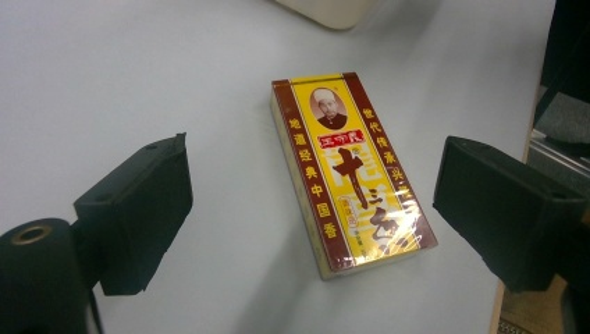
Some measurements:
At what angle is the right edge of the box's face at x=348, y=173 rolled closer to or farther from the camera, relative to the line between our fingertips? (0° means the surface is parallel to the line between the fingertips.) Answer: Farther by 7 deg.
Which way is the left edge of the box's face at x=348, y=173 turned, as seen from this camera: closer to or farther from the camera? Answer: Closer.
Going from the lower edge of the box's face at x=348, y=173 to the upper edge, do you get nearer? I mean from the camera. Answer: No.
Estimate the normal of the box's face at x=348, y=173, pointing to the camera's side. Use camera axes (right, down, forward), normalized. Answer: x=0.13, y=-0.49, z=-0.86
